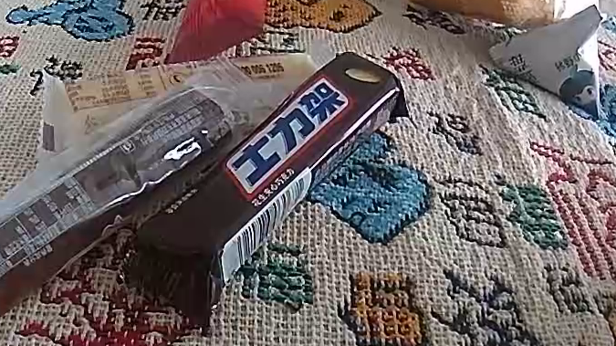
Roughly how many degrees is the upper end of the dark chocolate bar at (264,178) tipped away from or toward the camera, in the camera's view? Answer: Away by 35°
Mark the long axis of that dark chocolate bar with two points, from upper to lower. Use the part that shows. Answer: (381,63) and (148,297)
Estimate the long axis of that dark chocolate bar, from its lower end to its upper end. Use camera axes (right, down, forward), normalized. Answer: (0.56, -0.59, 0.58)
